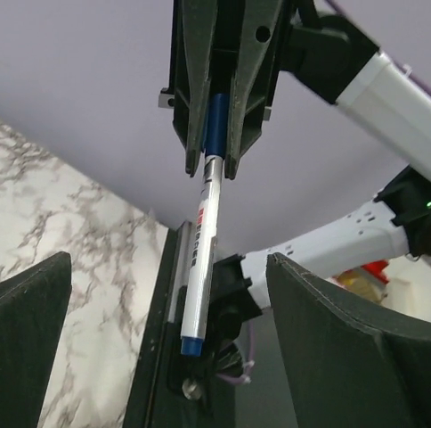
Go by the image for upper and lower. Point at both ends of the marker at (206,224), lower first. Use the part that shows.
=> (191,355) and (221,94)
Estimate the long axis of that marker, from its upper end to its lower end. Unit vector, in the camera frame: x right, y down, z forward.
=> [-0.09, 0.90, -0.43]
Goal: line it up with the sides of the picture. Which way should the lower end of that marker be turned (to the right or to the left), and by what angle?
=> turn it right by 6 deg
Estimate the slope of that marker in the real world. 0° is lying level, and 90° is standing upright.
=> 30 deg
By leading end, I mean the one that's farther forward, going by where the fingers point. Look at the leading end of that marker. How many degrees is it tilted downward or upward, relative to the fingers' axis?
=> up by 15 deg
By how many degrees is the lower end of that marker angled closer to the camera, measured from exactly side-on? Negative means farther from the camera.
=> 27
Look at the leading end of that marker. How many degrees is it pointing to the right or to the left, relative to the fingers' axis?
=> right by 8 deg
